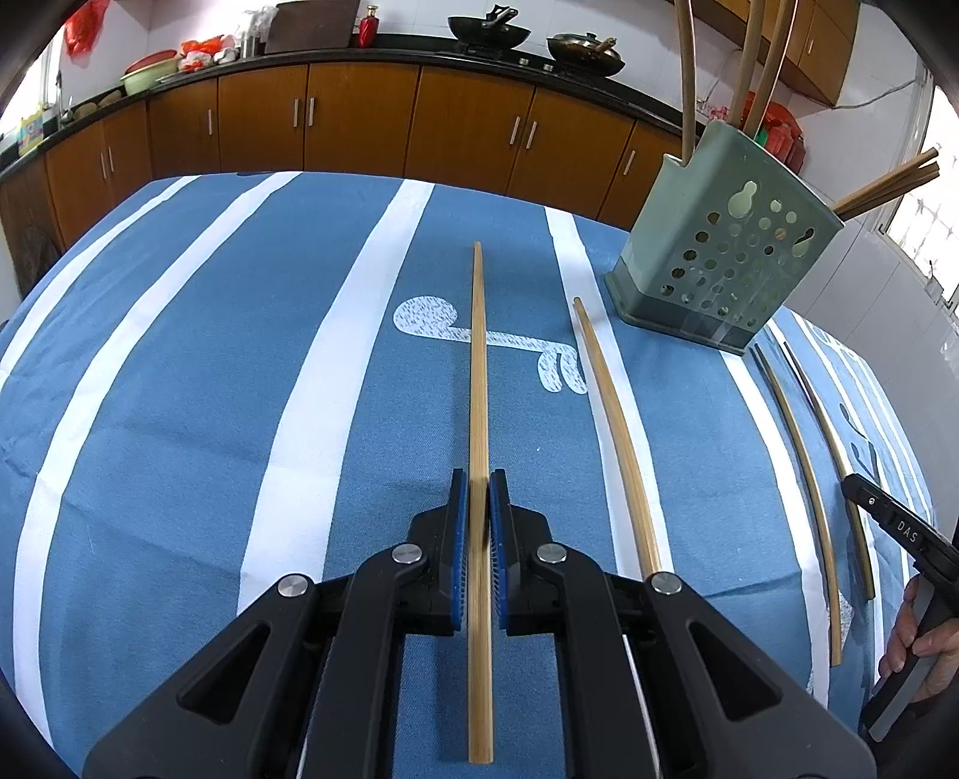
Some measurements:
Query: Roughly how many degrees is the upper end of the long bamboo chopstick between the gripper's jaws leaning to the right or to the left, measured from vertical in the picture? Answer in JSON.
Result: {"direction": "none", "degrees": 0}
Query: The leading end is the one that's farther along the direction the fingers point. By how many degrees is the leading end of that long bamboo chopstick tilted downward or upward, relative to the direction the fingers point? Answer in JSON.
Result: {"direction": "up", "degrees": 35}
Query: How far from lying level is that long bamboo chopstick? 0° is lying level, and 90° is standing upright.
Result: 1 degree.
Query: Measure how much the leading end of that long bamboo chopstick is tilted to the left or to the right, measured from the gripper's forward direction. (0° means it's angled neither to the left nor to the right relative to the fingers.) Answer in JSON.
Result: {"direction": "none", "degrees": 0}
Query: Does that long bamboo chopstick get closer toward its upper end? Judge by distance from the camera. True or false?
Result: False.
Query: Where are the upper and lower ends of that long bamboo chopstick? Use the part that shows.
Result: (x=478, y=242) and (x=478, y=764)
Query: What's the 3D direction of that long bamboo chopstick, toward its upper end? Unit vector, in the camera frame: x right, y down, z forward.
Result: (0.00, -0.77, 0.64)
